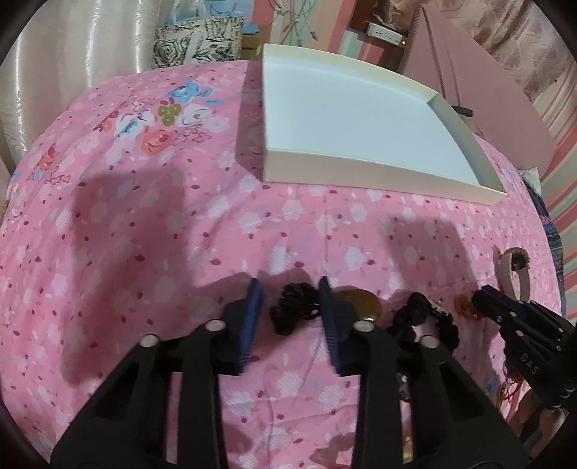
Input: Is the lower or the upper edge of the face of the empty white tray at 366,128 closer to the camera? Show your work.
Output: Normal (right, down, forward): [0.18, -0.40, -0.90]
Result: lower
